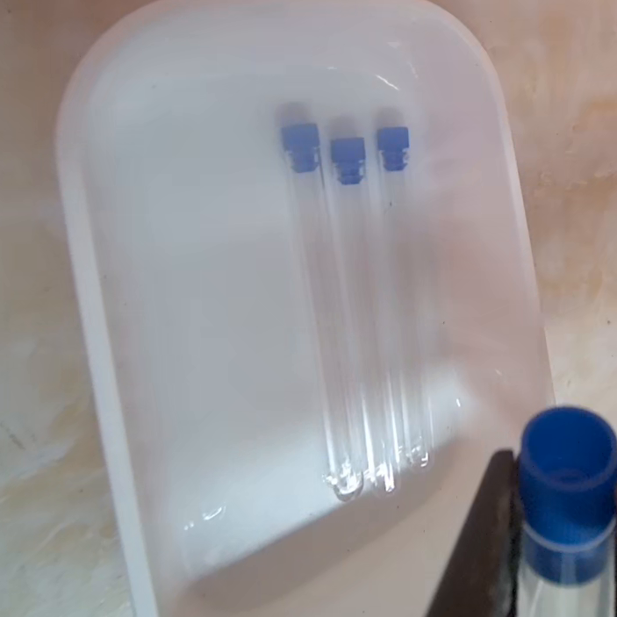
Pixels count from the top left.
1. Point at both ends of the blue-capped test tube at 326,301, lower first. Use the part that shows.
354,497 and 300,123
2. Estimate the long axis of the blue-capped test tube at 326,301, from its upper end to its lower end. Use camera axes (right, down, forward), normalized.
x=0.19, y=0.96, z=0.19
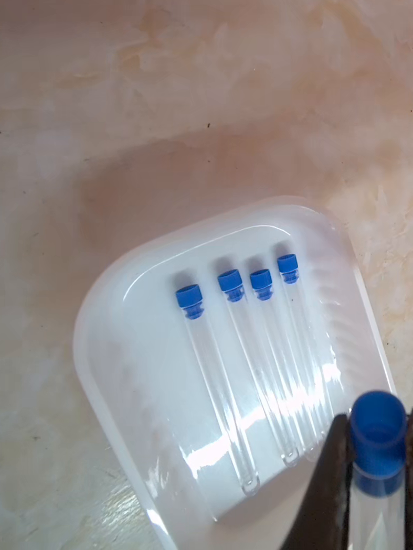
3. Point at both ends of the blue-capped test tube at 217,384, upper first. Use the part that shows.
184,287 and 254,493
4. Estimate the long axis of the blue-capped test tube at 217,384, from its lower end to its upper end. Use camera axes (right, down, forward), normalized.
x=-0.31, y=-0.93, z=-0.19
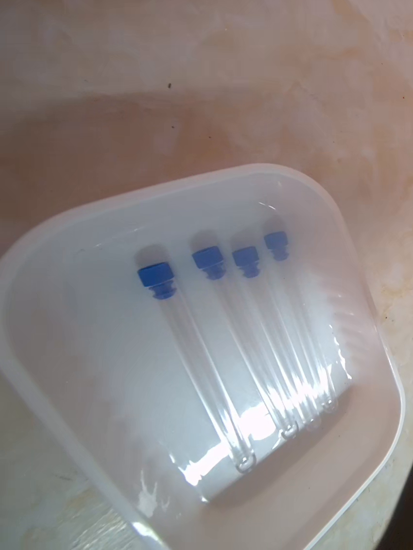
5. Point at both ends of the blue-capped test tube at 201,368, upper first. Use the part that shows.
153,264 and 247,471
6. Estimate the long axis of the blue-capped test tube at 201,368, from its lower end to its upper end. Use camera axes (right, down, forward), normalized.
x=-0.34, y=-0.93, z=-0.17
